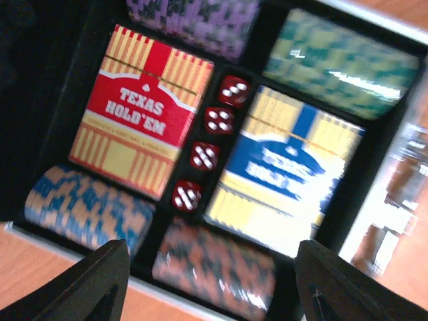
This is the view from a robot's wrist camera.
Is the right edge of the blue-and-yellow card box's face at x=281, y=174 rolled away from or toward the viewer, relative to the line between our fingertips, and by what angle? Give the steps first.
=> Normal (right, down, forward): (-0.05, 0.07, -1.00)
Line between the fingertips: (1.00, 0.00, 0.00)
Result: 3° toward the viewer
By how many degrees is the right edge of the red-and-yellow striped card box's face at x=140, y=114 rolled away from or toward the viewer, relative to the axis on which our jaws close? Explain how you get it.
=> Normal (right, down, forward): (-0.06, 0.08, -1.00)
Line between the fingertips: (1.00, 0.00, 0.00)
Result: 3° toward the viewer
